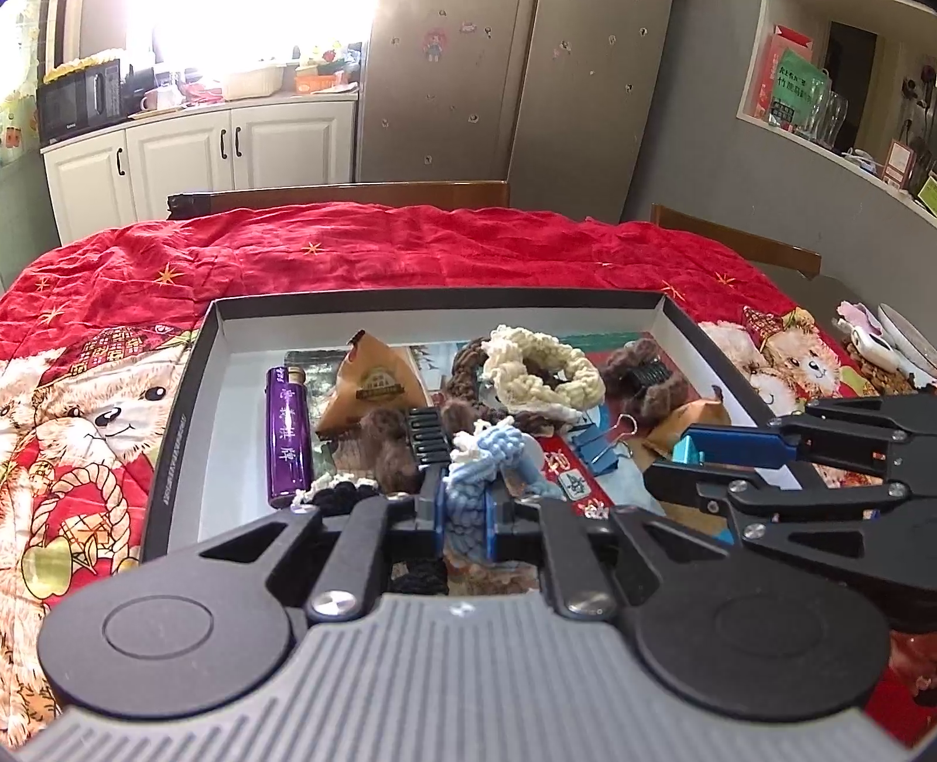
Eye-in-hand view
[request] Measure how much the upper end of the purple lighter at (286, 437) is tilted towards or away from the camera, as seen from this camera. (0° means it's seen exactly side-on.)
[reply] away from the camera by 41°
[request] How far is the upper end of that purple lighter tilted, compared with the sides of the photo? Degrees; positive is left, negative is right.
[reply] 3
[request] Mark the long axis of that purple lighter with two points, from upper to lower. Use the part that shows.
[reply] (285, 366) and (291, 507)
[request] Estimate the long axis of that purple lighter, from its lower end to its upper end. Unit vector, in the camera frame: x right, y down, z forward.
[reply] [-0.31, -0.68, 0.67]
